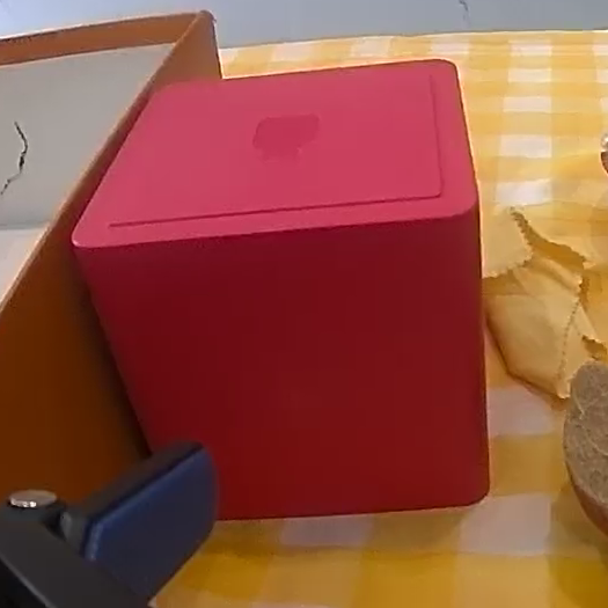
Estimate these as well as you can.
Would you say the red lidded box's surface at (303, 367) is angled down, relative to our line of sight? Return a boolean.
true
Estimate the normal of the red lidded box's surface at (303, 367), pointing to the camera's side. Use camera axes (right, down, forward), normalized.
x=-0.07, y=0.61, z=-0.79
